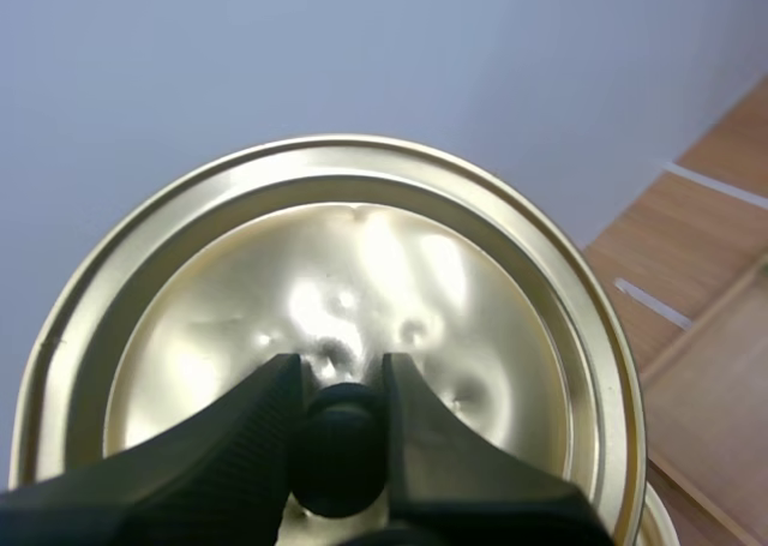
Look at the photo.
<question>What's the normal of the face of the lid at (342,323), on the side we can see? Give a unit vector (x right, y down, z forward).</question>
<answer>[0.01, -0.11, -0.99]</answer>
